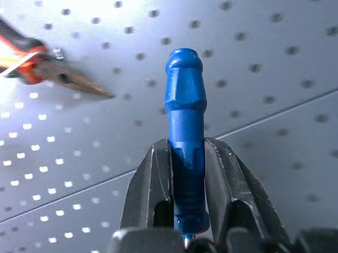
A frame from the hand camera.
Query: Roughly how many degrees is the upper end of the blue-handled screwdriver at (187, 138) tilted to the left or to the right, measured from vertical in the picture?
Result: 2° left
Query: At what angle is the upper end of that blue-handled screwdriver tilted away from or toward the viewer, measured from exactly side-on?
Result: 3° away
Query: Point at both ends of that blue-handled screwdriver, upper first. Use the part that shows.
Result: (183, 48) and (190, 233)
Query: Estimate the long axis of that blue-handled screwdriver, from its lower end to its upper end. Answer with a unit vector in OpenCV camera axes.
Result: [-0.03, -0.99, 0.11]
